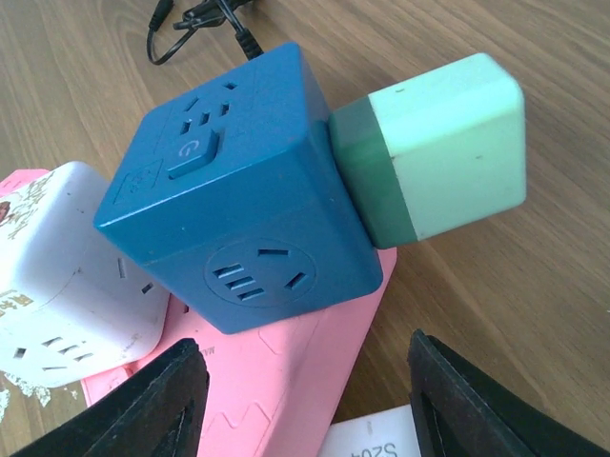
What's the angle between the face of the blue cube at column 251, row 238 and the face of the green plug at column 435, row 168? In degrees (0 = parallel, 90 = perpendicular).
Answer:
2 deg
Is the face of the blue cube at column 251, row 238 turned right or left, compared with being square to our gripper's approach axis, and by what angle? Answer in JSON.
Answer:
{"direction": "right", "degrees": 2}
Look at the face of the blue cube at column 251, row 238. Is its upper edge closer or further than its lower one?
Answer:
Closer
